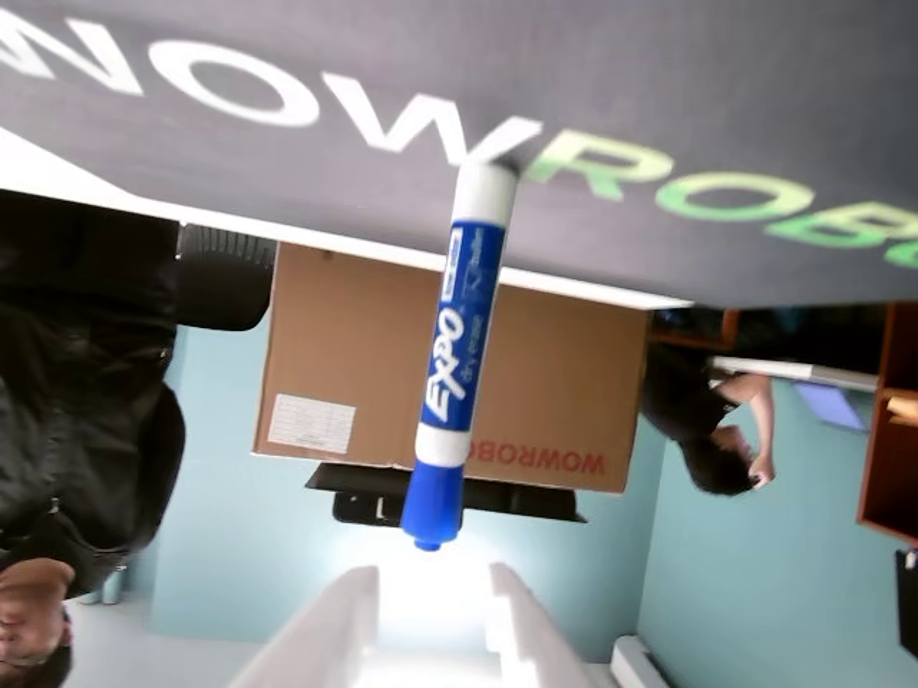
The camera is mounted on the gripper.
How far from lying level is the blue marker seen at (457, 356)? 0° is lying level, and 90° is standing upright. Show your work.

Ends: upper (488, 164); lower (427, 550)
Axis, lower to upper (right, down, forward): [0.16, -0.99, -0.04]
Up: [-0.17, 0.99, 0.02]
Result: 89°

